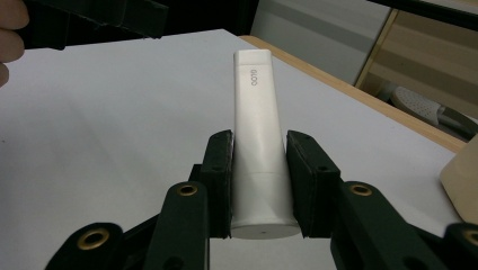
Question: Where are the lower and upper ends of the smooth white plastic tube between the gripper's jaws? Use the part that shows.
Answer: (265, 238) and (250, 49)

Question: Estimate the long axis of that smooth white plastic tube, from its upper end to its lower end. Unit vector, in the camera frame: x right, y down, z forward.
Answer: [0.02, 0.83, -0.55]

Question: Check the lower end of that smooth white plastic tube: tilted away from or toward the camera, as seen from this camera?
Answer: Toward the camera.

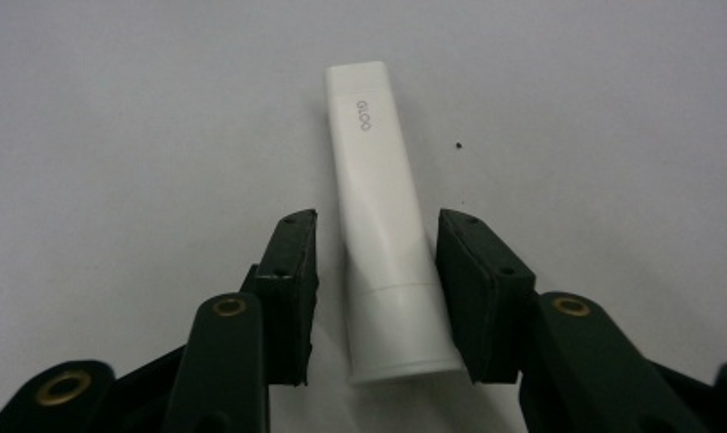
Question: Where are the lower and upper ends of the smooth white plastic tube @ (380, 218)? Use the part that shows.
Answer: (412, 376) and (349, 63)

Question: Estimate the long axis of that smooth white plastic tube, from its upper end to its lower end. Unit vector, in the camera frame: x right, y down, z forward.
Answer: [0.16, 0.88, -0.44]

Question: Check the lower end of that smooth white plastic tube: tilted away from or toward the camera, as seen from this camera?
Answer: Toward the camera.

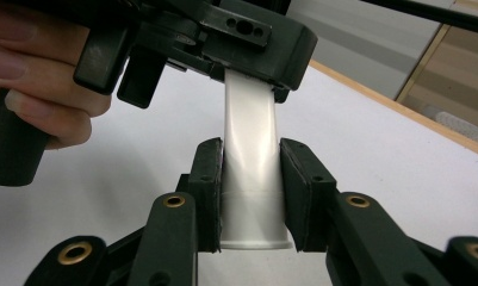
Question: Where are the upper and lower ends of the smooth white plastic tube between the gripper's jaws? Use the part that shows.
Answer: (250, 69) and (251, 248)

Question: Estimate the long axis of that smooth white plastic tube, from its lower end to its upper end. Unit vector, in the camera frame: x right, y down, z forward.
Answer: [0.01, -0.95, 0.31]

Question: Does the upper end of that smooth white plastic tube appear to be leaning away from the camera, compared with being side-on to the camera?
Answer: Yes.

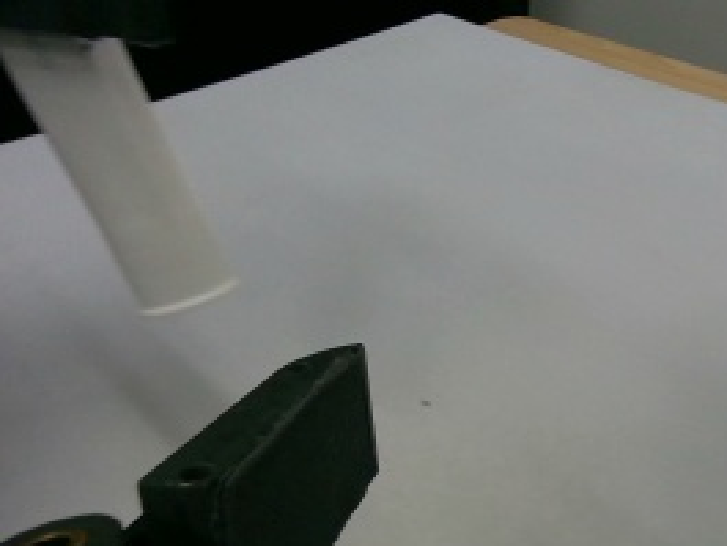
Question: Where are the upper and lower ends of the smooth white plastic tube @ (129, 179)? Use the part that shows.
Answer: (48, 27) and (193, 304)

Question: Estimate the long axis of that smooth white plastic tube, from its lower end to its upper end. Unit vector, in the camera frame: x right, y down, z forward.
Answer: [-0.31, -0.91, -0.26]

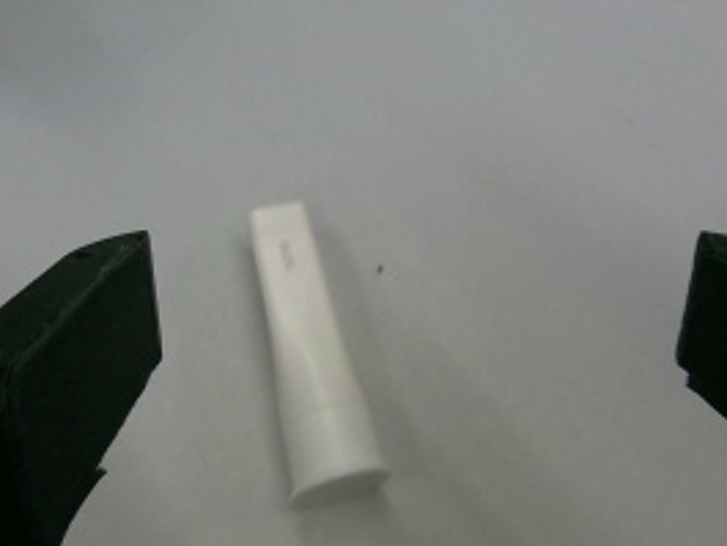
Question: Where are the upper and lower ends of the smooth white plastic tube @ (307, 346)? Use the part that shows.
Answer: (276, 206) and (341, 498)

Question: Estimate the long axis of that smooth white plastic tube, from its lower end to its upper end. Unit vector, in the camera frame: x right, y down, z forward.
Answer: [-0.26, -0.81, 0.53]

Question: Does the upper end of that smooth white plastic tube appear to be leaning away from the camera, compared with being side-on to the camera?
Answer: Yes.

